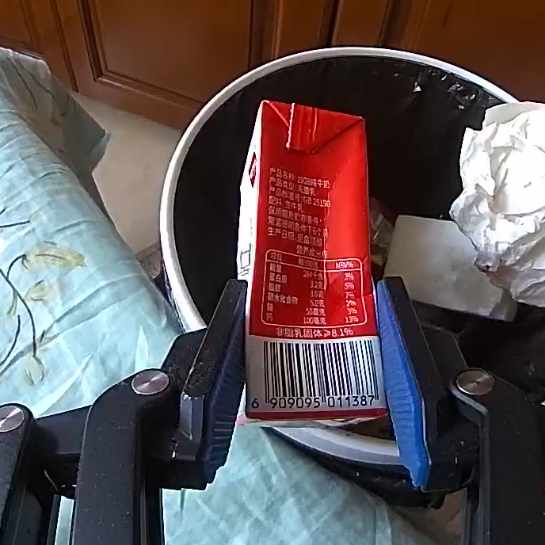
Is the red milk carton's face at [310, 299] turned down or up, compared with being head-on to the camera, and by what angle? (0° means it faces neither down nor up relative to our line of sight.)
Up by 17 degrees.
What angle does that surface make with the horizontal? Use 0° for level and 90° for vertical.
10 degrees.
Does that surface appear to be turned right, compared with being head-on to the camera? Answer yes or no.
Yes.
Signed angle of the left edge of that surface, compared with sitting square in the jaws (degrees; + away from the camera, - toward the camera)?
-13
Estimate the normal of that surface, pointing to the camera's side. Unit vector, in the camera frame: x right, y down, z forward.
(0.17, -0.34, -0.93)
